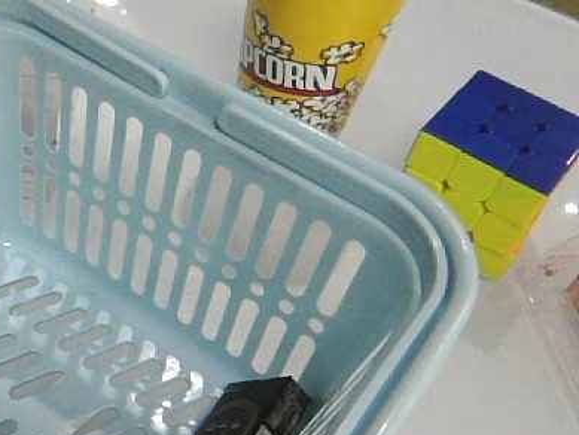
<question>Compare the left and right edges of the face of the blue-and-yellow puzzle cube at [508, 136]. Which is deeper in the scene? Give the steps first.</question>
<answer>Normal (right, down, forward): x=0.23, y=-0.67, z=-0.70
Result: the right edge</answer>
